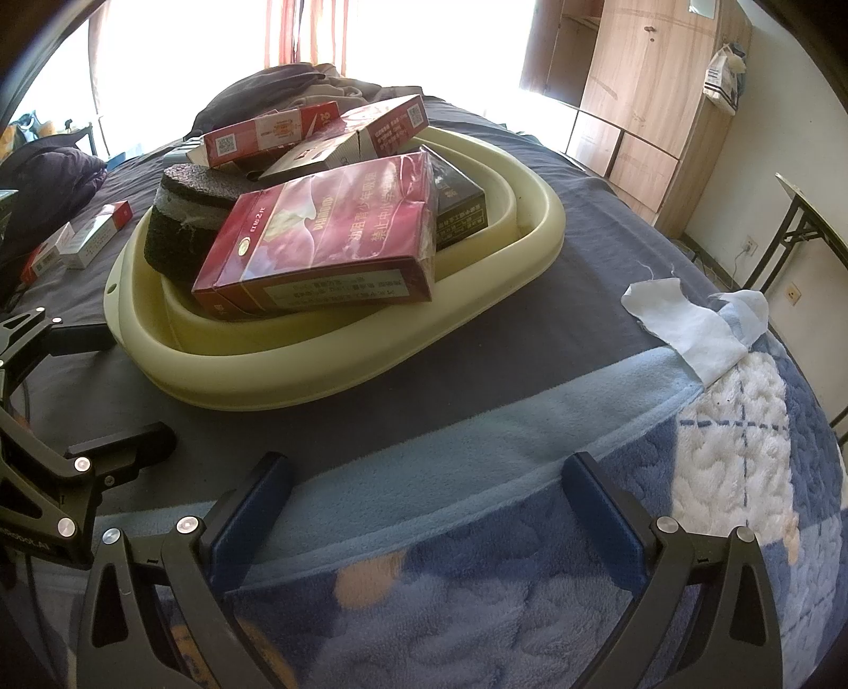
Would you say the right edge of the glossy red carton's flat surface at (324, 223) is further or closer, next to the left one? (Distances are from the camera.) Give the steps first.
Normal (right, down, forward): [-0.15, -0.47, -0.87]
Result: Closer
